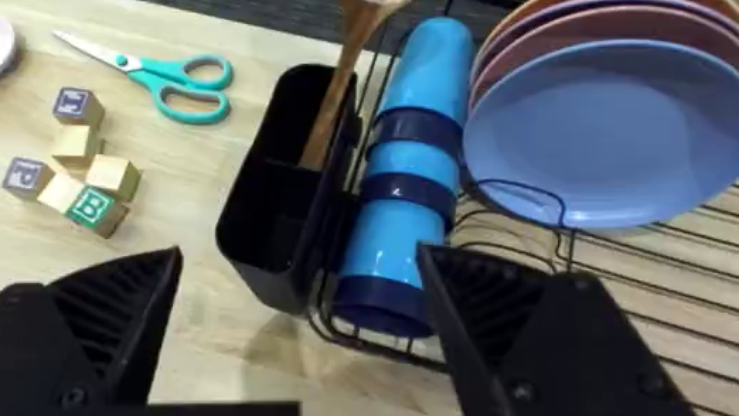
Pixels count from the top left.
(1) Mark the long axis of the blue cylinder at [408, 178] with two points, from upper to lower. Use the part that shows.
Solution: [444, 18] and [374, 330]
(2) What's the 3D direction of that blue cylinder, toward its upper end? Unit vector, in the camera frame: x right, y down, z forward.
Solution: (0.22, -0.89, 0.40)
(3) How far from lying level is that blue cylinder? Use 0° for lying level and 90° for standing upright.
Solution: 1°
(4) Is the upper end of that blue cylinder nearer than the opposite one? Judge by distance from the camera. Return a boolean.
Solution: false
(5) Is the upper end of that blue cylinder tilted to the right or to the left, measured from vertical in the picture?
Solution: right
